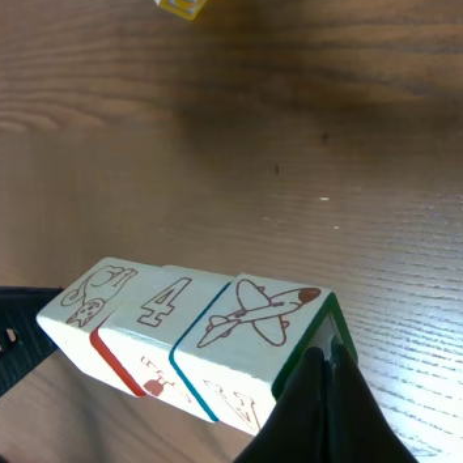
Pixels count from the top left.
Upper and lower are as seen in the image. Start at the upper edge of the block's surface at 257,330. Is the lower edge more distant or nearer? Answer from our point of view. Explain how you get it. Normal (right, down, forward): (-0.33, -0.79, -0.51)
Result: nearer
